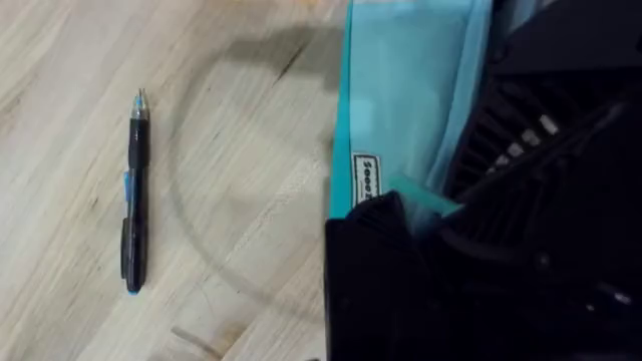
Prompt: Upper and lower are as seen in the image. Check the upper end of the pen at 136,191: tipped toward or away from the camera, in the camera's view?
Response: Toward

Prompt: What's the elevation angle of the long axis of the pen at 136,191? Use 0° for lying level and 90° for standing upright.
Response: 0°

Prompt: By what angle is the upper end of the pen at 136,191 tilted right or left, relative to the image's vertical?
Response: Right by 2°

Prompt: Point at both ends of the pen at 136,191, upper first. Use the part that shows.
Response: 141,89 and 132,294

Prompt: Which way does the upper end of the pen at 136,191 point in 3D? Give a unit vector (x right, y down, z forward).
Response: [0.13, -0.98, -0.16]

